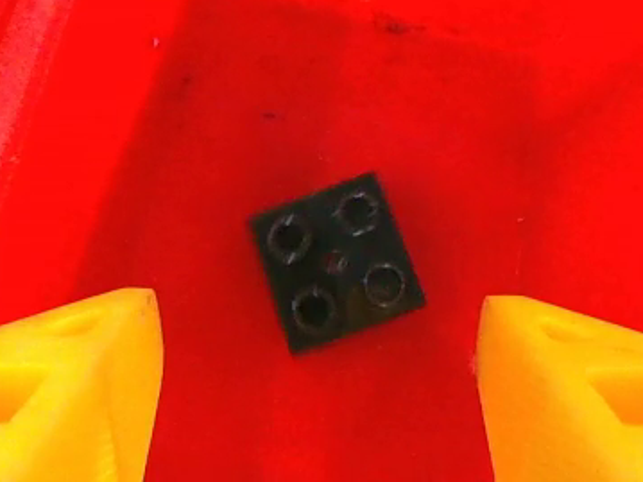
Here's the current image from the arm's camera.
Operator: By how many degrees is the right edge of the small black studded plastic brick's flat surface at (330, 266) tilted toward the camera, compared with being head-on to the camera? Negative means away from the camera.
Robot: 2
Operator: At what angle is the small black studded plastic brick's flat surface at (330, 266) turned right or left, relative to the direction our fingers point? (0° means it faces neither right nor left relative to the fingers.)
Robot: 4° left
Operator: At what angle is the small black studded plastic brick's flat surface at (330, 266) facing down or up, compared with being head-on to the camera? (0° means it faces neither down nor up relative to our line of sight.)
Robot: 0°
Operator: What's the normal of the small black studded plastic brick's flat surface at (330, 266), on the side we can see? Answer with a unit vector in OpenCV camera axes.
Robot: [-0.05, -0.03, -1.00]
